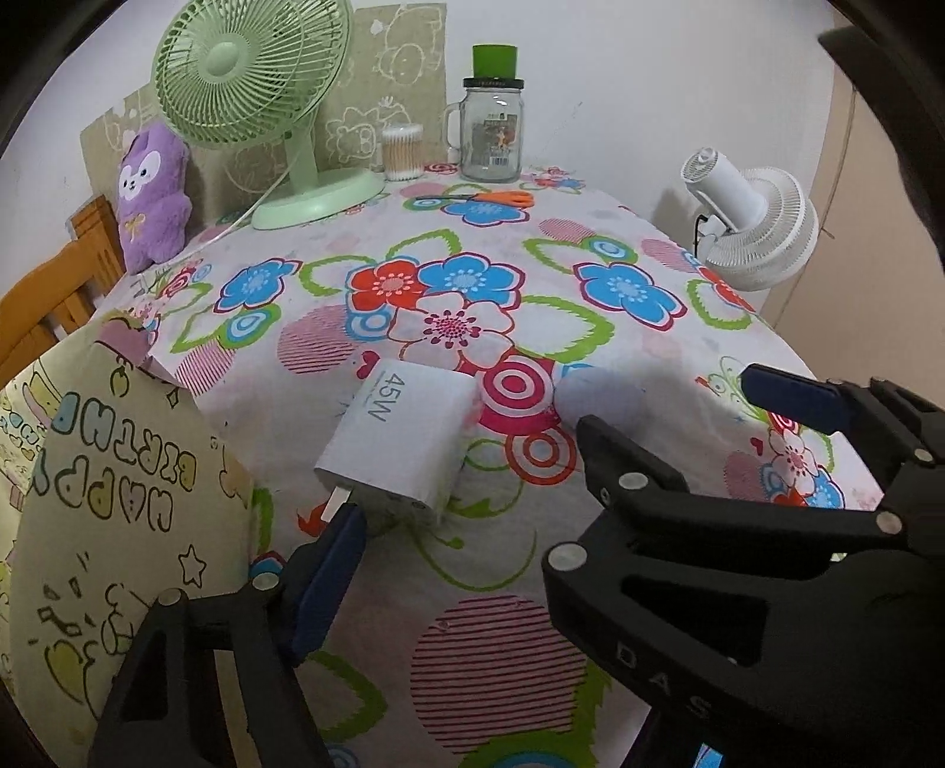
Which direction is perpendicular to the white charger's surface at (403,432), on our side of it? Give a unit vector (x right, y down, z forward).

x=0.02, y=-0.66, z=-0.75

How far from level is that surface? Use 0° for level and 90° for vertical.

1 degree

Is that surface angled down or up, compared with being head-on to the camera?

up

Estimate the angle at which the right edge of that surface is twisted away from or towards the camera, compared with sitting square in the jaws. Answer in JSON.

{"direction": "away", "degrees": 1}

